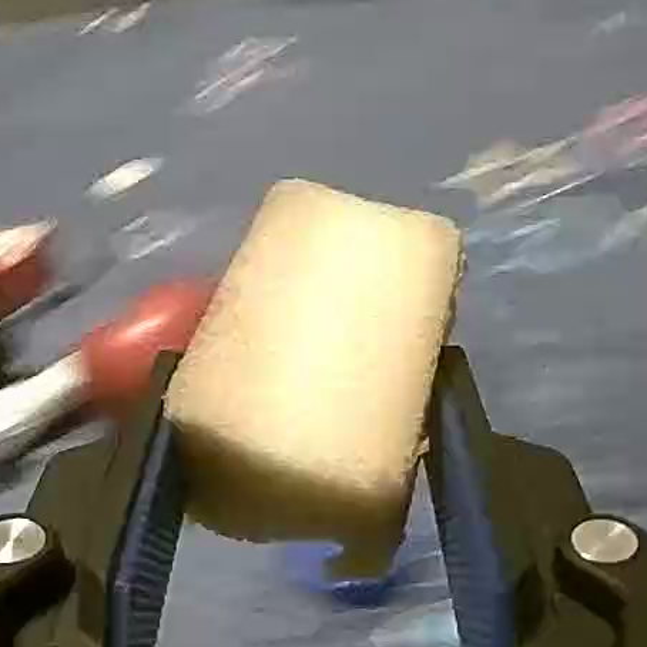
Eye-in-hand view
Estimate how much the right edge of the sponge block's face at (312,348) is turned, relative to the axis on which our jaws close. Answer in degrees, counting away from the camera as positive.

3

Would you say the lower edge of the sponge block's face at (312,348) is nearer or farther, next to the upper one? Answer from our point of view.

Nearer

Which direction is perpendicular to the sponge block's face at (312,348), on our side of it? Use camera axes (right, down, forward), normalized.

[0.07, -0.56, -0.83]

